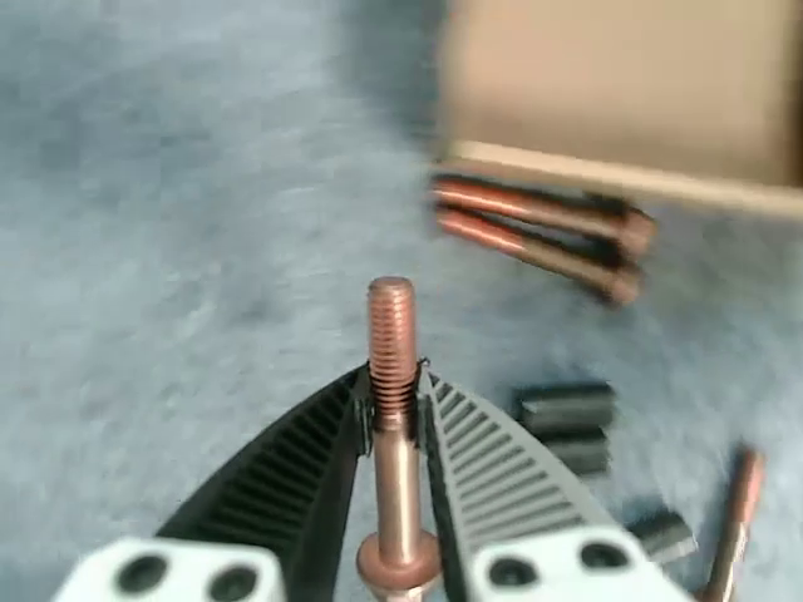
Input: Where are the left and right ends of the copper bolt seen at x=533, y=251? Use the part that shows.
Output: x=435, y=215 and x=639, y=291
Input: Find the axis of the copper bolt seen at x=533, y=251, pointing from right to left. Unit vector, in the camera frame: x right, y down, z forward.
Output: x=-0.94, y=-0.35, z=-0.03
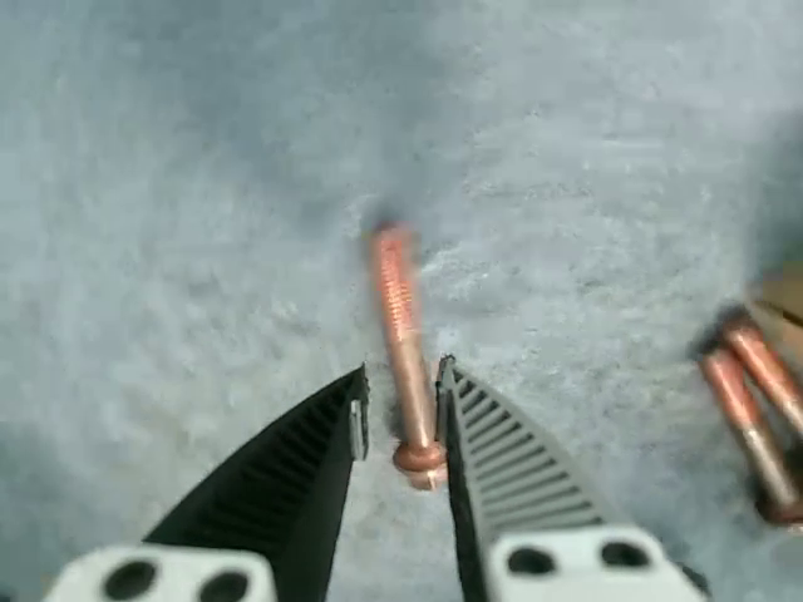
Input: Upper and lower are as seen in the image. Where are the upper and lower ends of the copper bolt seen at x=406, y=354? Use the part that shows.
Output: x=385, y=226 and x=428, y=489
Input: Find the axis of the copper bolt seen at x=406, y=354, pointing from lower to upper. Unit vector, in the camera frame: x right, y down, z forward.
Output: x=-0.15, y=-0.94, z=-0.32
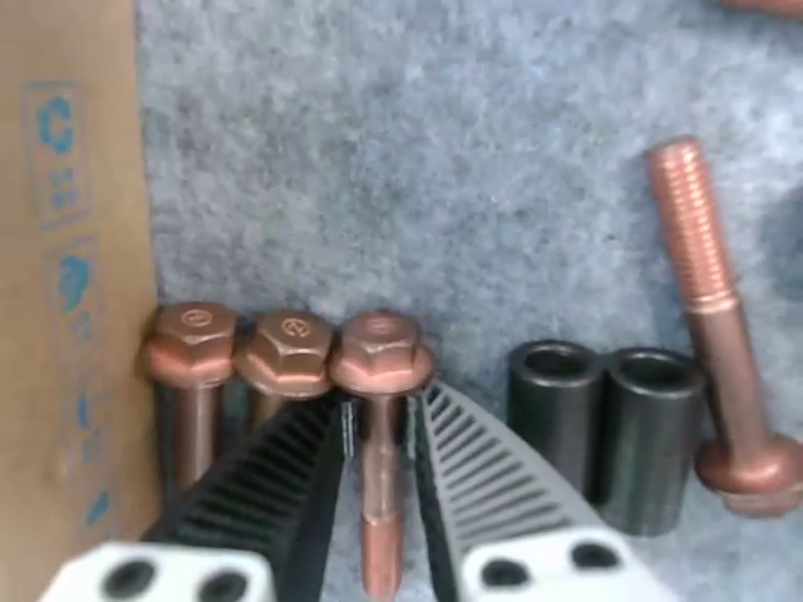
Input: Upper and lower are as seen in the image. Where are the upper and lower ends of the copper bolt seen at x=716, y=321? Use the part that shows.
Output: x=672, y=140 and x=763, y=517
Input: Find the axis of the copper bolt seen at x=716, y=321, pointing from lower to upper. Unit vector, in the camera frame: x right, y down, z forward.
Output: x=-0.36, y=-0.89, z=-0.26
